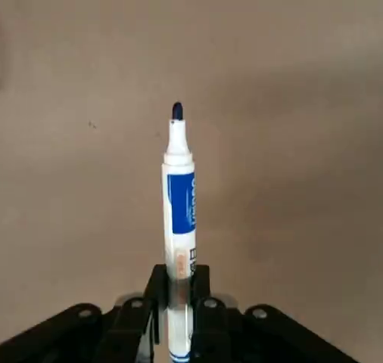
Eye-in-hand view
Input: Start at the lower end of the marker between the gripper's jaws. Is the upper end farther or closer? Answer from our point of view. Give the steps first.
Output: Ends: upper 177,102; lower 180,362
Axis, lower to upper (right, down, forward): (0.00, -0.98, -0.19)
Result: closer
